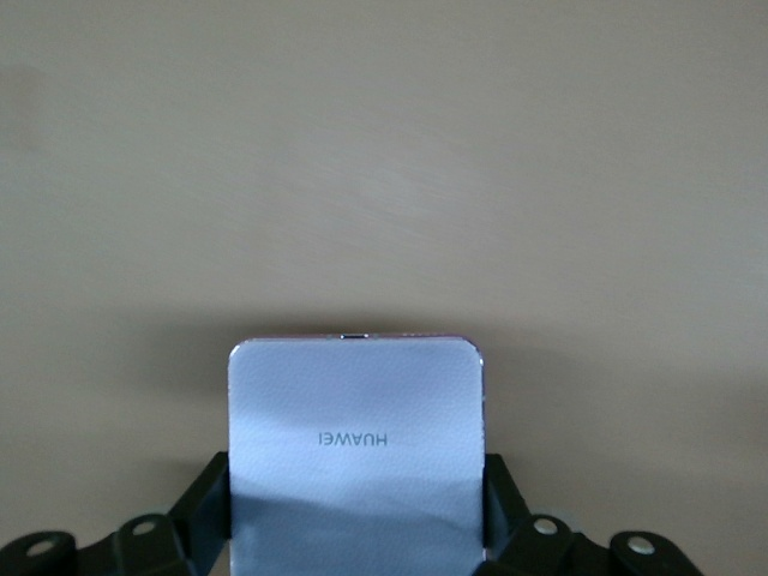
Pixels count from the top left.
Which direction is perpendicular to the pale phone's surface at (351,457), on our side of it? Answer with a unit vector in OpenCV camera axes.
(-0.03, -0.05, -1.00)
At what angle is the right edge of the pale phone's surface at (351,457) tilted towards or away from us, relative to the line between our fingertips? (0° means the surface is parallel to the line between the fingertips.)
Towards us by 1 degree
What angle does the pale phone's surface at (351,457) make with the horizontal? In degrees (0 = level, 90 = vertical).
7 degrees
